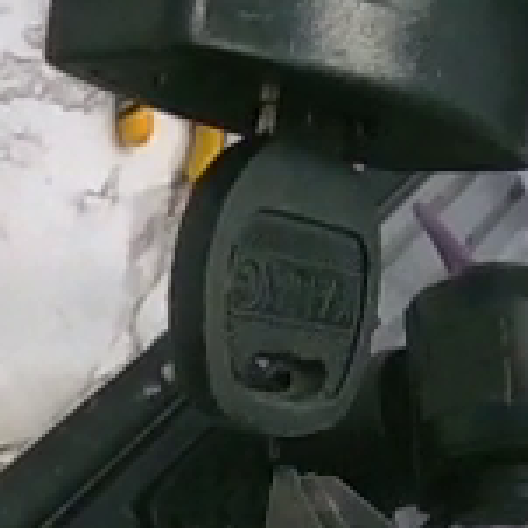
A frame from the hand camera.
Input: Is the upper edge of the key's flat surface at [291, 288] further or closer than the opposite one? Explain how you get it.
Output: Normal (right, down, forward): [0.70, 0.11, -0.71]
Result: closer
